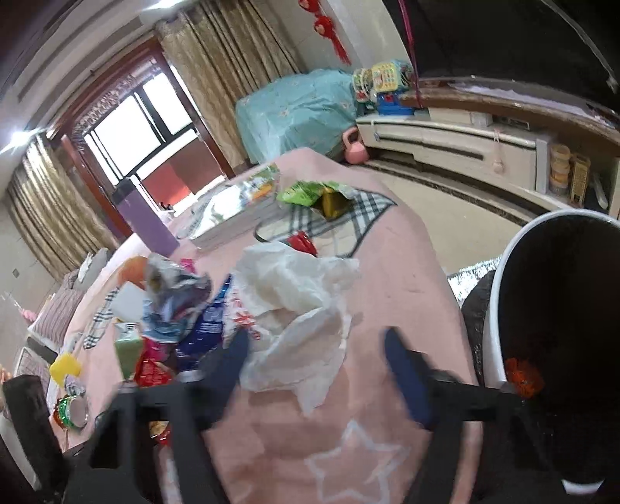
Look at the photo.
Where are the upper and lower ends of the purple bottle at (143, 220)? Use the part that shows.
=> (117, 185) and (171, 254)
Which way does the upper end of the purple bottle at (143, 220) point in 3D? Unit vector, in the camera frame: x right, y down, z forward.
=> x=-0.43, y=-0.72, z=-0.54
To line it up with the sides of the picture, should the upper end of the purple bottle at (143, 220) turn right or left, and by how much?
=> turn it right by 38 degrees
